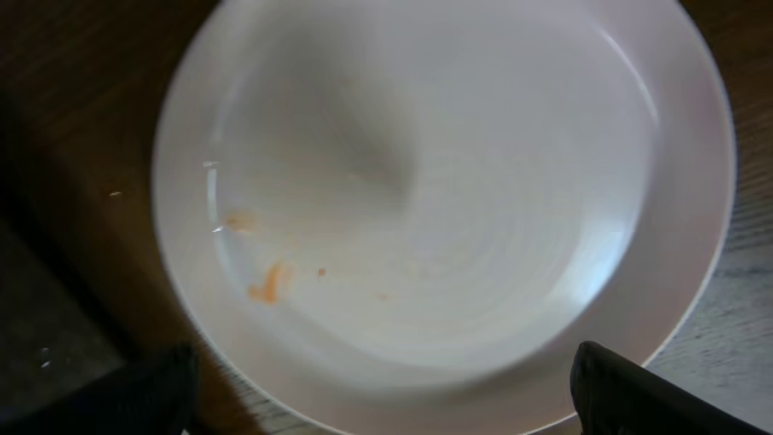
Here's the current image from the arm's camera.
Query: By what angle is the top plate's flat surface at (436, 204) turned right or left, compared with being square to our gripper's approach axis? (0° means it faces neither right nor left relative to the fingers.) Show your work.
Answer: Normal (right, down, forward): [-0.05, 0.33, -0.94]
Fingers: [0.00, -0.42, 0.91]
Result: left by 3°
